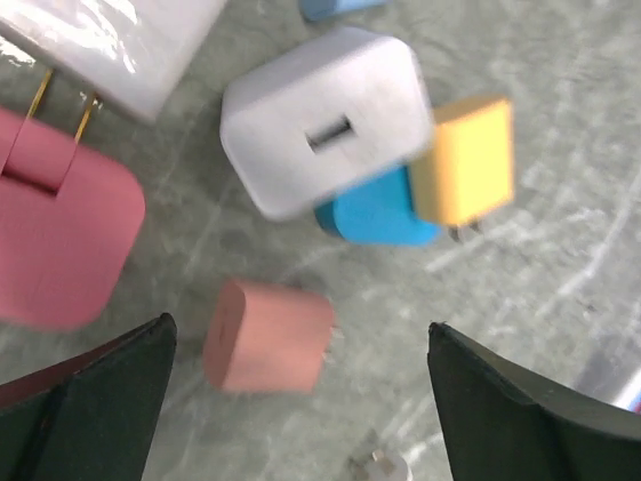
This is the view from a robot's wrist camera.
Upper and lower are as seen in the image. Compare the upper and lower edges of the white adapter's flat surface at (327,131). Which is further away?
Lower

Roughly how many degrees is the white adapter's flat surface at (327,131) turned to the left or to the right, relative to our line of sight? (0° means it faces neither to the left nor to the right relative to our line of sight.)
10° right

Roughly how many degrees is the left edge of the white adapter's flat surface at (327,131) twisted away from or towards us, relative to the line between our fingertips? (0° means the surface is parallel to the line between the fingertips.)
9° towards

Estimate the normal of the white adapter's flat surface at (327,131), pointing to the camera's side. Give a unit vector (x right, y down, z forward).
[0.15, 0.39, -0.91]

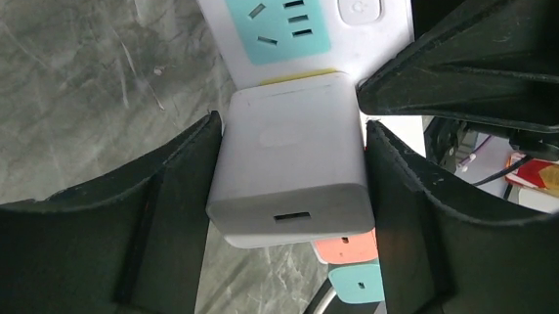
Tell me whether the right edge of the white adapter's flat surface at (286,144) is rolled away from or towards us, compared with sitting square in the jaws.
Towards

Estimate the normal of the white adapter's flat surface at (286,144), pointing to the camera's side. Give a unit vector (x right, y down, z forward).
[-0.24, -0.62, -0.75]

